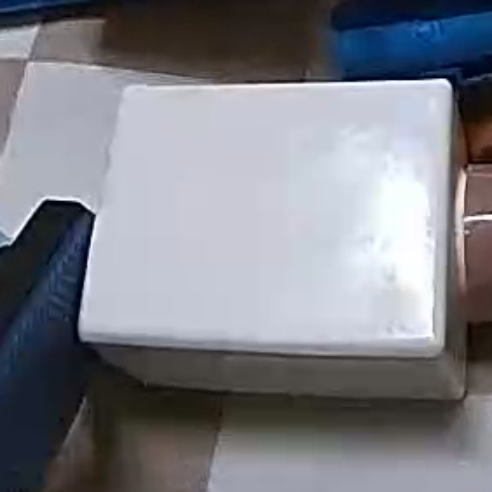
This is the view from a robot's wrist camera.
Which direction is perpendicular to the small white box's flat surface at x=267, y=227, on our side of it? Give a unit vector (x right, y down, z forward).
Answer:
(-0.27, -0.28, -0.92)
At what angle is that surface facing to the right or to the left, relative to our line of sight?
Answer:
left by 15 deg
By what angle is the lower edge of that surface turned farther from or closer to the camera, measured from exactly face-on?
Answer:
closer by 18 deg
